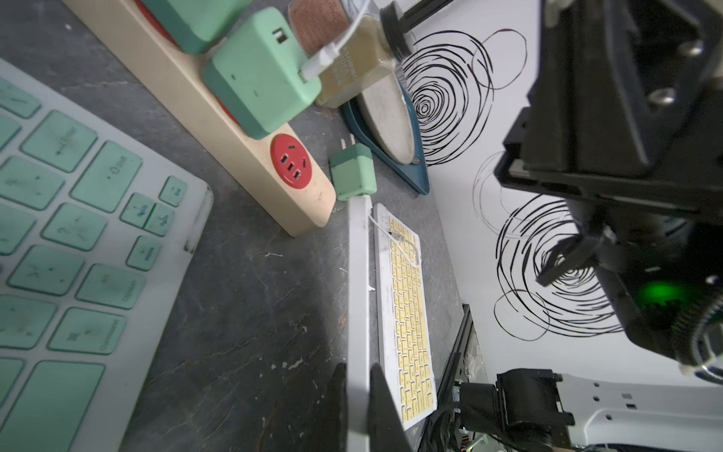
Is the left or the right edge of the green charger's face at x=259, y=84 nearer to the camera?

the right edge

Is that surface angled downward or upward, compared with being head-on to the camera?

downward

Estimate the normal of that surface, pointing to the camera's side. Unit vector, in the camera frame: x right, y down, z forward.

x=-0.17, y=0.67, z=-0.72

